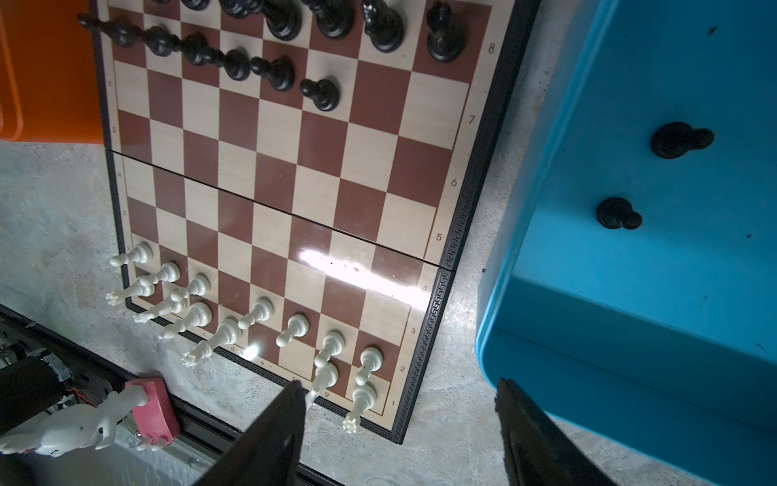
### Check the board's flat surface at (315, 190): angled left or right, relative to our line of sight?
left

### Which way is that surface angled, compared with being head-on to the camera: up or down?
down

